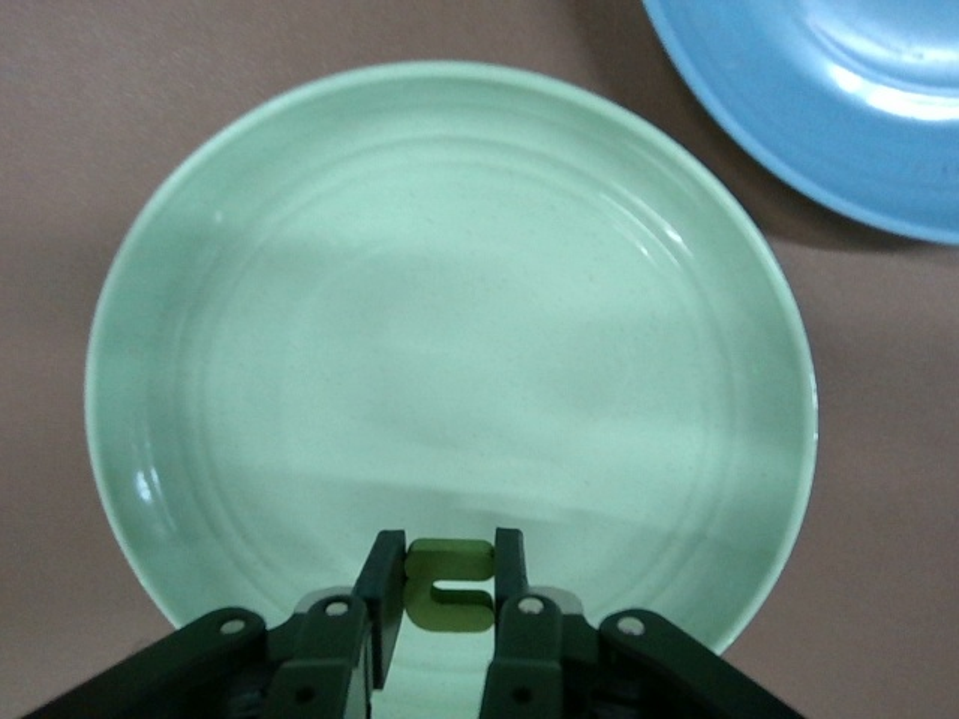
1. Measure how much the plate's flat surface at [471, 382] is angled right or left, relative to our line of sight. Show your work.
Normal (right, down, forward): (-0.07, 0.23, -0.97)
Result: Left by 5 degrees
